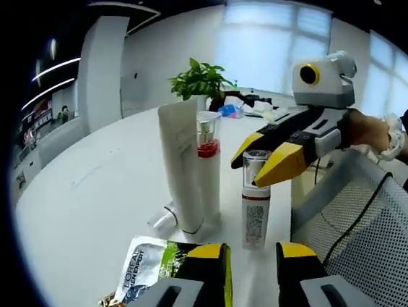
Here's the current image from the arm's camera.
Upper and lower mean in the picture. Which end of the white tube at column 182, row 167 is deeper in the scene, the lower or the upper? lower
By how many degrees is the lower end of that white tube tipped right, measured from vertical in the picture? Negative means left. 9
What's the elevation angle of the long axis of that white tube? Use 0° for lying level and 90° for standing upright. 87°
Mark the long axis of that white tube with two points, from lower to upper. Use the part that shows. column 196, row 233 and column 176, row 101
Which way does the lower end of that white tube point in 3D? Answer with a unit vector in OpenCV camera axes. [0.06, 0.91, 0.41]
